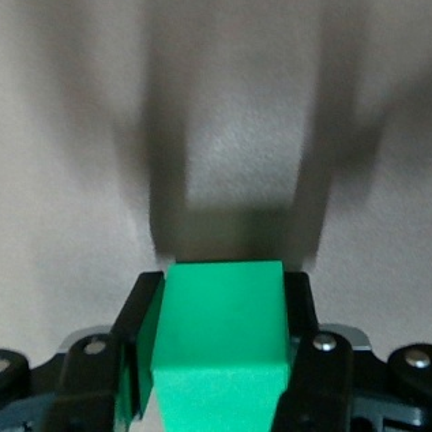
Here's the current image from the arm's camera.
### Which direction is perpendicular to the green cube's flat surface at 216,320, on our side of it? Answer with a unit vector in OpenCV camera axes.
[-0.04, -0.81, -0.58]

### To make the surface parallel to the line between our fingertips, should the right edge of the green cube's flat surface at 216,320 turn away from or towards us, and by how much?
turn it towards us by 1 deg

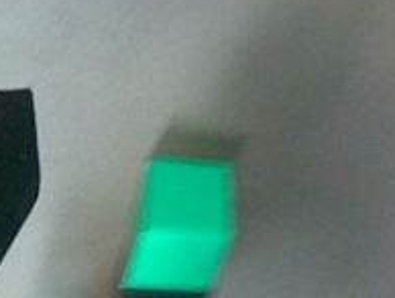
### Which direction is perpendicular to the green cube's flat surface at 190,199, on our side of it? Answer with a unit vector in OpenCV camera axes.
[0.17, -0.64, -0.75]

